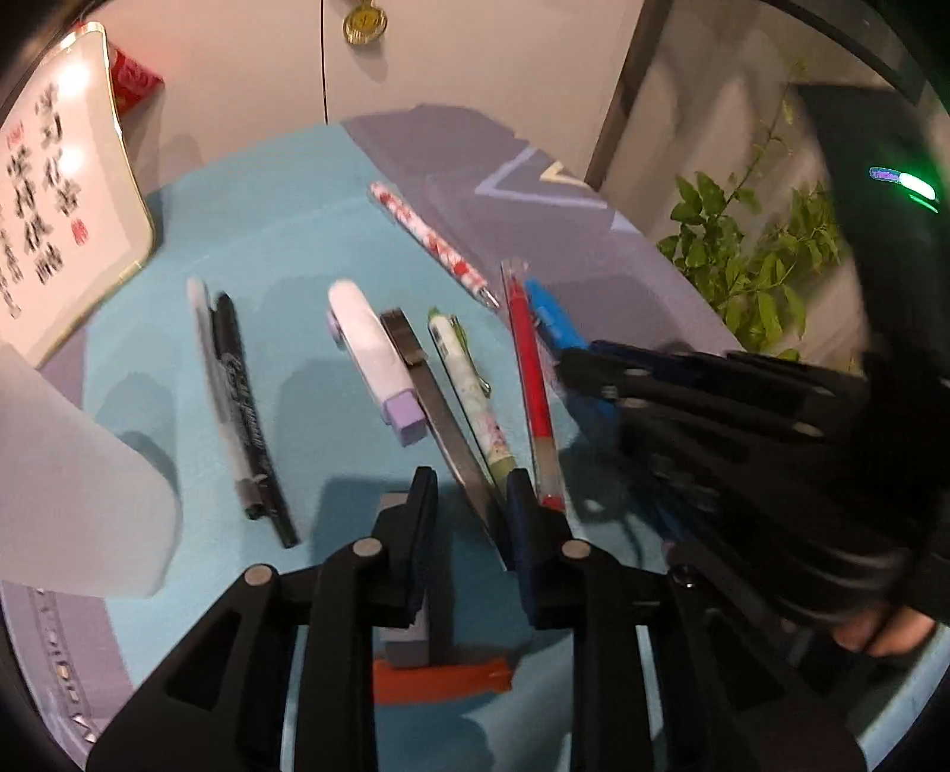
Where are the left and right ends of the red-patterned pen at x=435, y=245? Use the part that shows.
x=371, y=184 and x=498, y=309

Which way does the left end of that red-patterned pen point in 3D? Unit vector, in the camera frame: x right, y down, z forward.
(-0.61, -0.74, 0.29)

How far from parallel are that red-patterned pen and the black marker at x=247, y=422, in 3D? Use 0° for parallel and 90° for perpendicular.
7°.

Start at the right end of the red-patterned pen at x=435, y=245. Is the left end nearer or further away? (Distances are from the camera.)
Further away.

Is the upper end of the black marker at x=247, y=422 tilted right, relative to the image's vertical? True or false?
False.

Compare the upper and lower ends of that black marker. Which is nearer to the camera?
Lower.

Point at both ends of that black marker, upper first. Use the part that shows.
x=222, y=293 and x=292, y=546

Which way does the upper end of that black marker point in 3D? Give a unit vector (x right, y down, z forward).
(-0.51, -0.79, 0.34)

